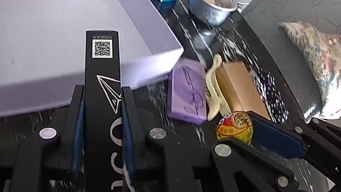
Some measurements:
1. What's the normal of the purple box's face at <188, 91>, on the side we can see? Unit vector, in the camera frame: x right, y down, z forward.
x=0.42, y=-0.47, z=-0.78
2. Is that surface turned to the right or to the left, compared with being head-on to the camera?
right
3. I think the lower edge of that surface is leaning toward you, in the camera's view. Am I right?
yes
